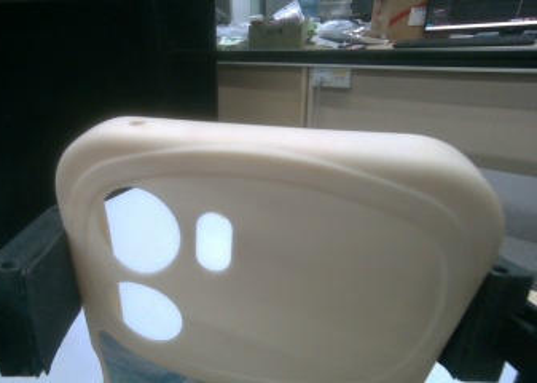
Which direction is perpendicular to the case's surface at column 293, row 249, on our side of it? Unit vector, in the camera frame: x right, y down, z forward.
(-0.05, 0.33, -0.94)
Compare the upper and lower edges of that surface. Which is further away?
lower
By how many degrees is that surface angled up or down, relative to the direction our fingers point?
2 degrees down
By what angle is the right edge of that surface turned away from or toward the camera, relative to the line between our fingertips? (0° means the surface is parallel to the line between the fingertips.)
14 degrees toward
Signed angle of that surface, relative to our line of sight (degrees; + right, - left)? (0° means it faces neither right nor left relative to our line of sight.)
0
